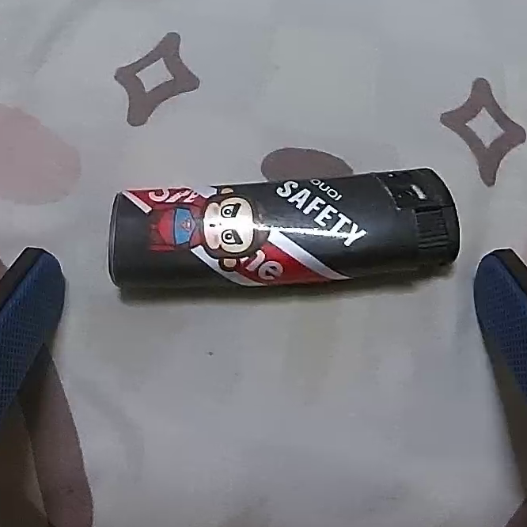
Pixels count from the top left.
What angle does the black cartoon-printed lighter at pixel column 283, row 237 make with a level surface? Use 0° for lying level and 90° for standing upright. 2°.
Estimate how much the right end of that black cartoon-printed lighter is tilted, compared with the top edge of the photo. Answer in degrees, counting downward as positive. -6
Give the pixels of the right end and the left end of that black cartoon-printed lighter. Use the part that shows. column 458, row 214 and column 107, row 249
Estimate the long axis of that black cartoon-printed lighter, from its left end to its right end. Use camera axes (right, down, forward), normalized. (1.00, -0.10, -0.01)
